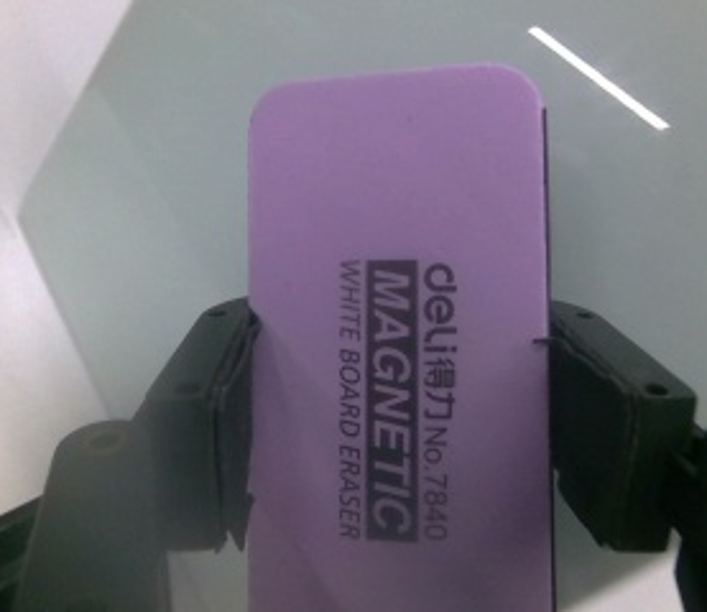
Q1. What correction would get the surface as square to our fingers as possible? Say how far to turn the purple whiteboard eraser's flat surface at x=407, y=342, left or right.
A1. turn it right by 10 degrees

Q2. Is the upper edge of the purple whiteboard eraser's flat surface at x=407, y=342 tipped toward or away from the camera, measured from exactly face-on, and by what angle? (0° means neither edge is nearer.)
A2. away from the camera by 2 degrees

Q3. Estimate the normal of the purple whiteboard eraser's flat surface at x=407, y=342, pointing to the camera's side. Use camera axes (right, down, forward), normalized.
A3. x=-0.13, y=-0.11, z=-0.99

